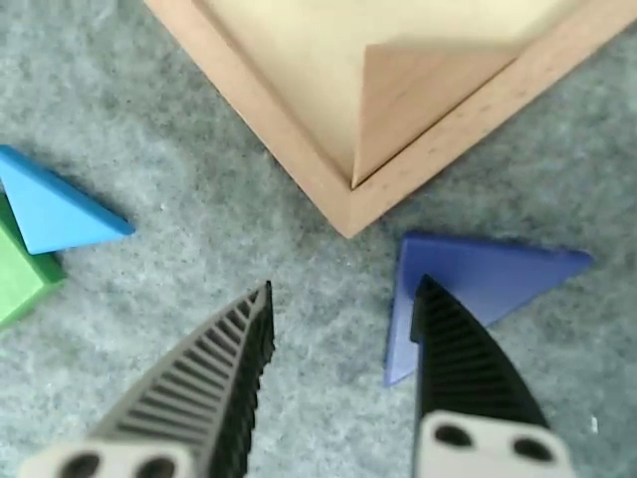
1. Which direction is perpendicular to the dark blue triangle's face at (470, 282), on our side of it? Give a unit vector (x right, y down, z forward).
[-0.10, 0.28, -0.95]
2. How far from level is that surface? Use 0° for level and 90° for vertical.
1°.
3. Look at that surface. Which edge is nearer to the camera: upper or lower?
Upper.
